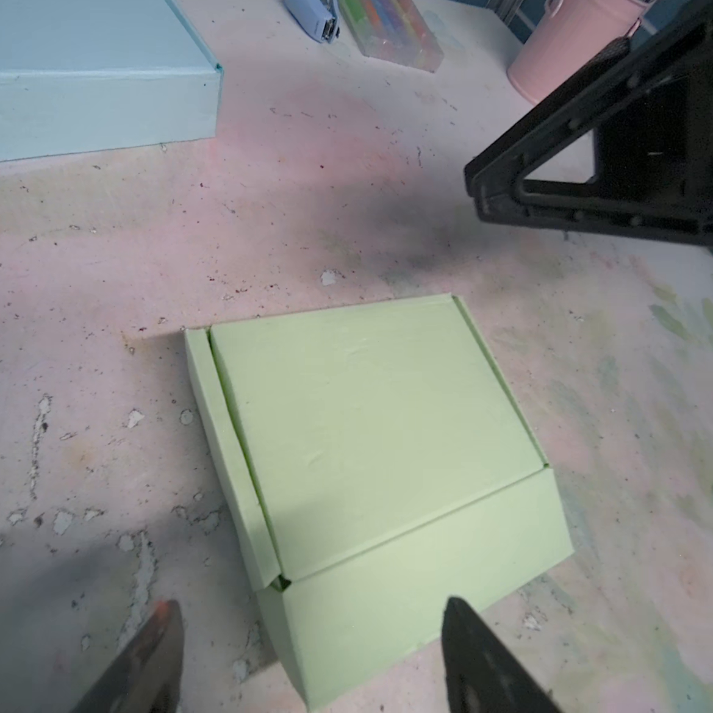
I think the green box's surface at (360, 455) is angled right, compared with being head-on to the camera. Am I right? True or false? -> True
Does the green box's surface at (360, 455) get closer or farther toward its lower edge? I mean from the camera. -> Closer
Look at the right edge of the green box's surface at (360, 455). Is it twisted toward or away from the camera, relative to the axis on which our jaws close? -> Away
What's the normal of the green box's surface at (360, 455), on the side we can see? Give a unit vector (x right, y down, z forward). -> x=0.41, y=-0.49, z=-0.77
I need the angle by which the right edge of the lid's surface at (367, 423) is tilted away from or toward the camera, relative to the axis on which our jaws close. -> Away by 18 degrees
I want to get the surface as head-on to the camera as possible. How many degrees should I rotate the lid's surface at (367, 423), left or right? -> Turn it left by 28 degrees
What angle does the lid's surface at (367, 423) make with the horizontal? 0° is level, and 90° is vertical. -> 0 degrees
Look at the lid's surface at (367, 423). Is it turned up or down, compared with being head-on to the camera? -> Up
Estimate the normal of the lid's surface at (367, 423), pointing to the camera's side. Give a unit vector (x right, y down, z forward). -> x=0.41, y=-0.50, z=-0.76
